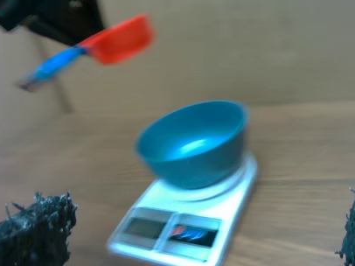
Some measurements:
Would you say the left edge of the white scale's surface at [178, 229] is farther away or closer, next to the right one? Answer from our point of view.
farther away
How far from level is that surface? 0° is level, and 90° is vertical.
6 deg
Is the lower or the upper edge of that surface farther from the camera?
upper
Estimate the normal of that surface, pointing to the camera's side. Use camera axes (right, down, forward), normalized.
[-0.35, -0.80, -0.49]
